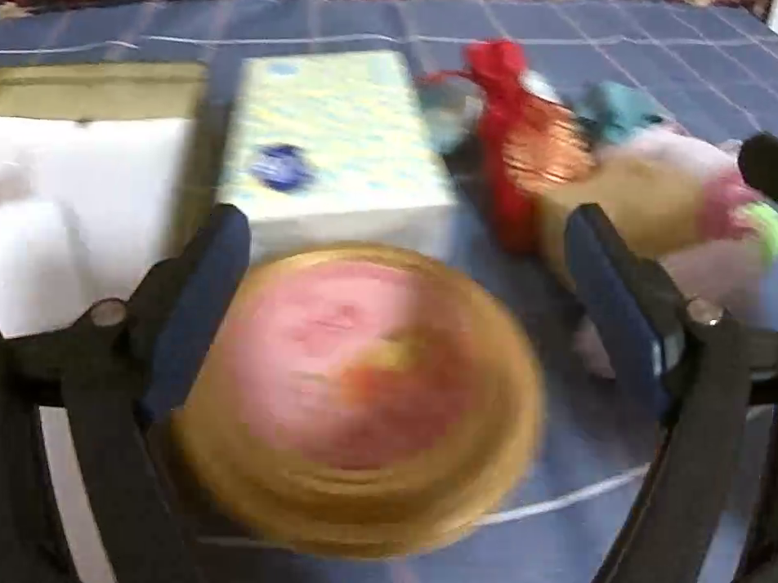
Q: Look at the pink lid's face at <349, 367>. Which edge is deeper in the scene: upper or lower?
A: upper
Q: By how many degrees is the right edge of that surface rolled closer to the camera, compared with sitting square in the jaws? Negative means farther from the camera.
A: -3
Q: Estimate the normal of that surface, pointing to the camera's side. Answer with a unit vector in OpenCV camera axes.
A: (0.05, -0.59, -0.81)
